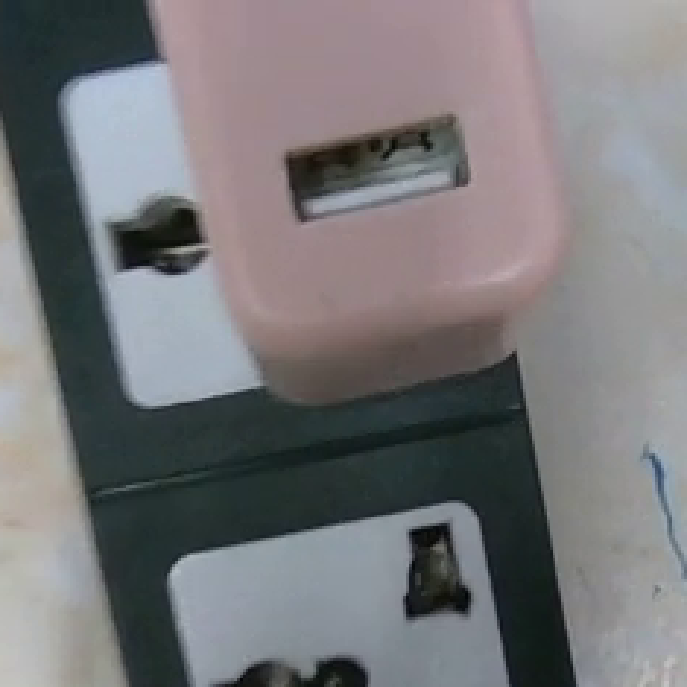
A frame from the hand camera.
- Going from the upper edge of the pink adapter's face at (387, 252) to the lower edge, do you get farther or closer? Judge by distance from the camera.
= closer
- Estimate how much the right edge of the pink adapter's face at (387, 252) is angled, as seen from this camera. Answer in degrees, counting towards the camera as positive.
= 0
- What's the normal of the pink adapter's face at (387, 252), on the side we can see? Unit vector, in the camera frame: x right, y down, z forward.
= x=-0.03, y=-0.11, z=-0.99
